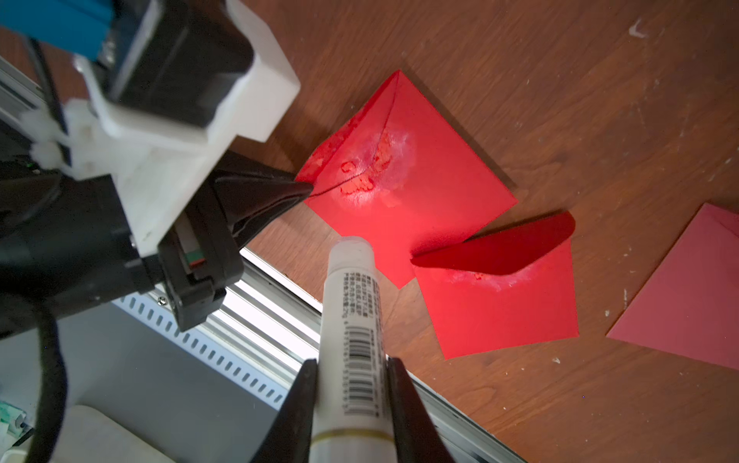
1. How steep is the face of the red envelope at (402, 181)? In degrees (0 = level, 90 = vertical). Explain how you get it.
Normal (right, down, forward): (-0.06, 0.42, -0.90)
Up: (-0.08, 0.41, -0.91)
Result: 2°
